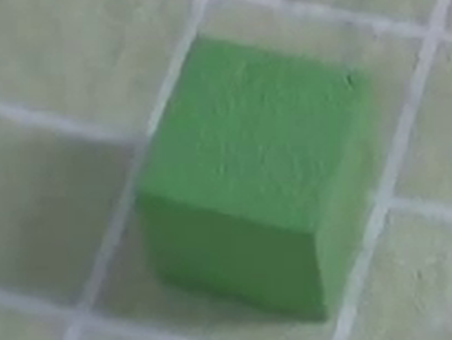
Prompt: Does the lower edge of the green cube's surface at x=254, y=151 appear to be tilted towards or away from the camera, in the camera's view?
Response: towards

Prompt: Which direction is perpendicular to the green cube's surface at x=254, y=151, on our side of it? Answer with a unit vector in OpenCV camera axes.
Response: x=-0.08, y=-0.51, z=-0.86

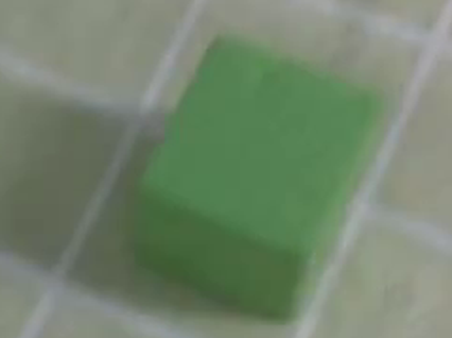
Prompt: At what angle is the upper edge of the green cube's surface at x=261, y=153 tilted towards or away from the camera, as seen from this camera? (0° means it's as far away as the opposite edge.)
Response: away by 25°

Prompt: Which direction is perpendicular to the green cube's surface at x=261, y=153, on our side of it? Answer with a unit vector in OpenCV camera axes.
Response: x=0.08, y=-0.41, z=-0.91

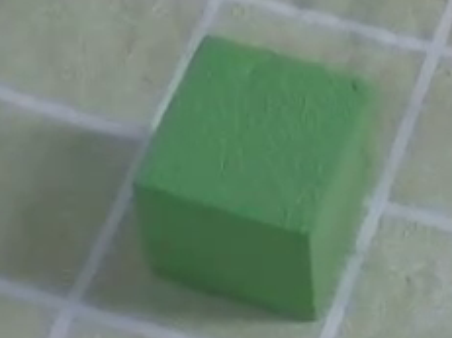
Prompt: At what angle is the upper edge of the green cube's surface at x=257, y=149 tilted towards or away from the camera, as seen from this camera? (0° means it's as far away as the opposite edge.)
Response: away by 32°

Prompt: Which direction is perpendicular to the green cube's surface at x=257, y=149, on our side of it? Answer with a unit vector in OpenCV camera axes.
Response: x=-0.04, y=-0.53, z=-0.85

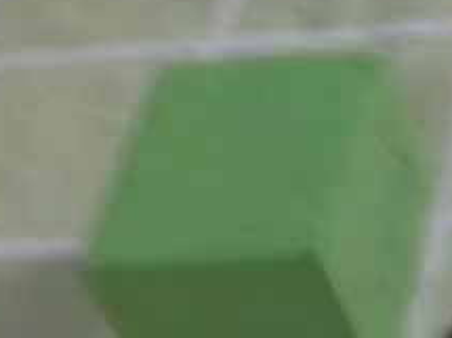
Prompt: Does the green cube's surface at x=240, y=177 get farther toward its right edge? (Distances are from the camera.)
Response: no

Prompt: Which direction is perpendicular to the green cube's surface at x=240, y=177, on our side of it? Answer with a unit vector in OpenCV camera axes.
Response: x=-0.30, y=-0.63, z=-0.72

